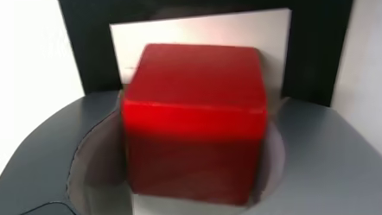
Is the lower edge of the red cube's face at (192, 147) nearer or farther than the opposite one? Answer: farther
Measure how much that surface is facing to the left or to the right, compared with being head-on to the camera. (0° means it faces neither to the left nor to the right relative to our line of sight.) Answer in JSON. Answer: {"direction": "left", "degrees": 7}
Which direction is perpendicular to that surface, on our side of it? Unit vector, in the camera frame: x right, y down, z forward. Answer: [-0.10, 0.53, -0.84]
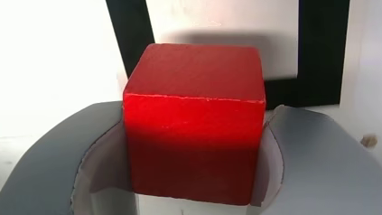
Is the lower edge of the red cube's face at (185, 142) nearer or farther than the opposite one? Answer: farther
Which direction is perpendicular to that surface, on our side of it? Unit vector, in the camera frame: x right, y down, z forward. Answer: [-0.10, 0.41, -0.90]
